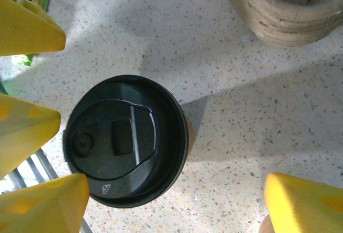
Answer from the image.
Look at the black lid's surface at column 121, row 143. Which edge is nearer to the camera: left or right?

right

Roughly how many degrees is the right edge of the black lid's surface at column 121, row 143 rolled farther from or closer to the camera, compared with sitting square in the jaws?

closer by 17 deg

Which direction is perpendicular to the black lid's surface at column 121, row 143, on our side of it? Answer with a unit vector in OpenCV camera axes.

x=-0.31, y=-0.10, z=-0.95

